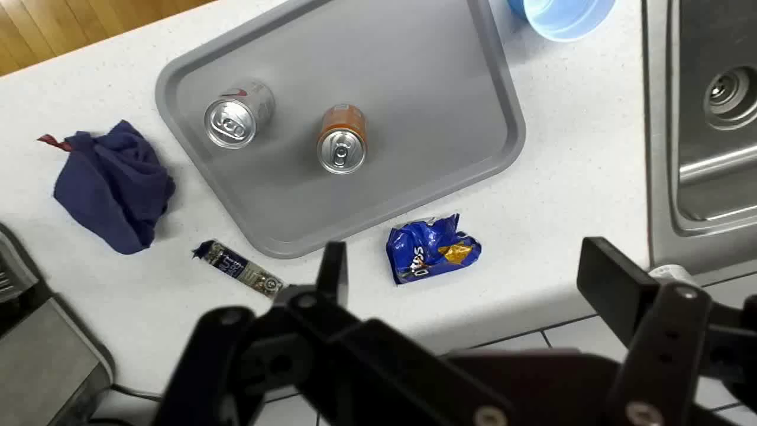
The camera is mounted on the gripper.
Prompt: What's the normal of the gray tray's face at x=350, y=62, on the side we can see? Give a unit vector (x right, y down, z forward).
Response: (0.04, 0.46, -0.89)

